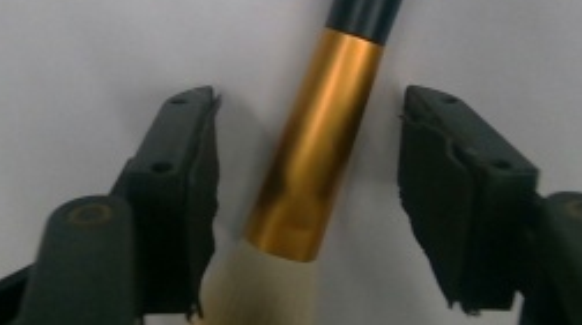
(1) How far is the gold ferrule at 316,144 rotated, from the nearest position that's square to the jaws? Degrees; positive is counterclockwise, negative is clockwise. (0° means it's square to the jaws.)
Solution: -18
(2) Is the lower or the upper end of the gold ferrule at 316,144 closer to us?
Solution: Upper
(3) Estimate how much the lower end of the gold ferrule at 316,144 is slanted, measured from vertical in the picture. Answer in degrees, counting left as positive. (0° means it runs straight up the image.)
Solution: 19
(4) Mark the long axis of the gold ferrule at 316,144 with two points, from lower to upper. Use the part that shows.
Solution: 277,254 and 353,37
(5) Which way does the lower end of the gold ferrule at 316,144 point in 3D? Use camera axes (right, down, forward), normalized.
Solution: x=-0.32, y=0.92, z=0.22
